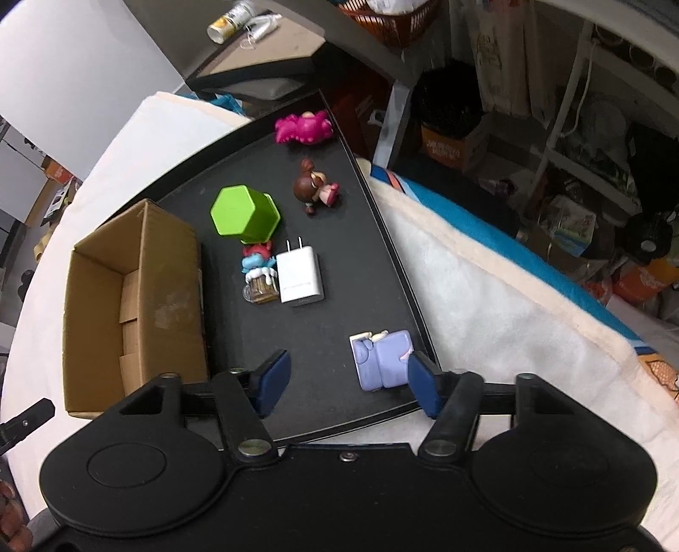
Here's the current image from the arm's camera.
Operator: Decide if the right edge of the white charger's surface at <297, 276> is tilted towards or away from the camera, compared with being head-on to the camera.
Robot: Towards
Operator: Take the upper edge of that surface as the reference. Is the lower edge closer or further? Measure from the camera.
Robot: Closer
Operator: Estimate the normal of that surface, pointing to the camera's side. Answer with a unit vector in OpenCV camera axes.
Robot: (-0.26, -0.31, -0.92)
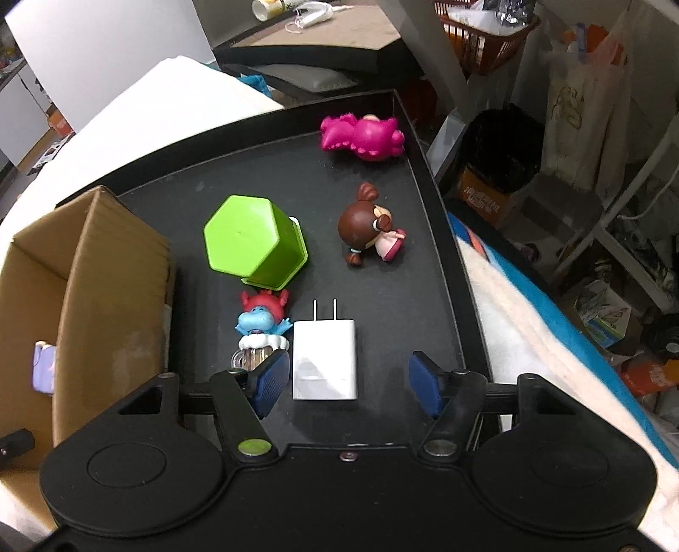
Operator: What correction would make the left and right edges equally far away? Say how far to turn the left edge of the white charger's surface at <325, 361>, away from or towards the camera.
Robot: Turn it 9 deg towards the camera
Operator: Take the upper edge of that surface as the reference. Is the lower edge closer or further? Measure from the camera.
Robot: Closer
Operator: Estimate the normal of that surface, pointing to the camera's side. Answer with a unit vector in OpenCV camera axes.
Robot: (-0.11, -0.40, -0.91)
